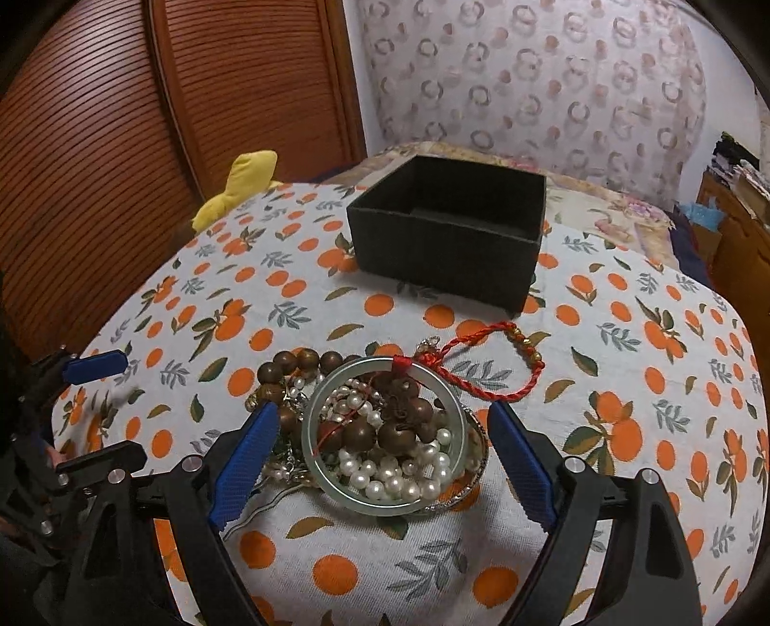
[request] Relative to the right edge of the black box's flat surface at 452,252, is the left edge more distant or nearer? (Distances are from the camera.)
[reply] More distant.
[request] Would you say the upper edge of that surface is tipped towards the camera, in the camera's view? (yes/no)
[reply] Yes.
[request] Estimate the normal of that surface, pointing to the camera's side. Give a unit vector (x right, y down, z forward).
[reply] x=-0.46, y=0.69, z=-0.56
